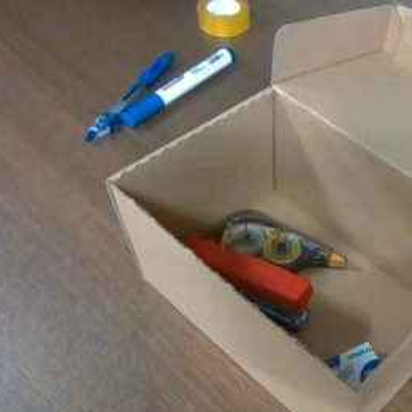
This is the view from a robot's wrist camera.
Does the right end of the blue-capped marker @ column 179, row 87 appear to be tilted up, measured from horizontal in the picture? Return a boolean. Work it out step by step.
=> Ends: right column 233, row 51; left column 124, row 123
Result: True
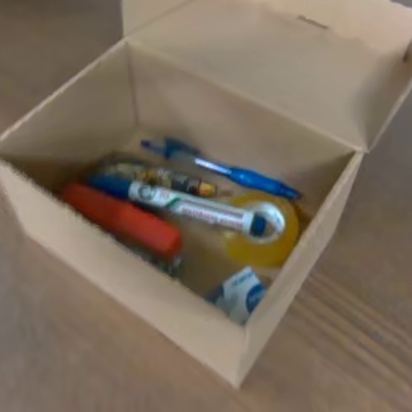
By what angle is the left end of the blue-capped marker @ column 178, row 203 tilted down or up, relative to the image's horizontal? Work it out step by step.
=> Ends: left column 89, row 177; right column 267, row 227
Result: 16° up.
